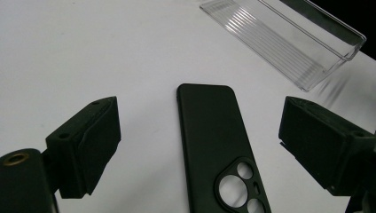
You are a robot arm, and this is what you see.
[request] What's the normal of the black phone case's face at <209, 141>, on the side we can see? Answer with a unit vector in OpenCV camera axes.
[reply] (0.22, -0.55, -0.81)
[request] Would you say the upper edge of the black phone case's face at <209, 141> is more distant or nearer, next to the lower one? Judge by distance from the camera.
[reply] More distant
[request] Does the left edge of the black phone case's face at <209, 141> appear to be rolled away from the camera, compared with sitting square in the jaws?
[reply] No
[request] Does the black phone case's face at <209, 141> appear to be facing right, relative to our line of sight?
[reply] Yes
